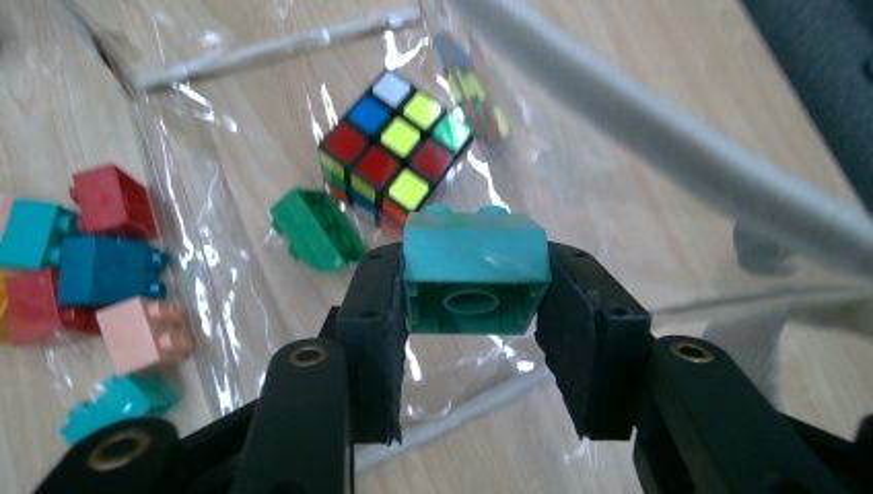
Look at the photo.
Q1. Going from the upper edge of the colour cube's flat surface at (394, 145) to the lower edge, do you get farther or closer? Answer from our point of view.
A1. Closer.

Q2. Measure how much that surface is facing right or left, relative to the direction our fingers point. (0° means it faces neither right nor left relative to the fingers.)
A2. Right by 9°.

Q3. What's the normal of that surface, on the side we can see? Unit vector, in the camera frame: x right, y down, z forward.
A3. x=0.15, y=-0.21, z=-0.97

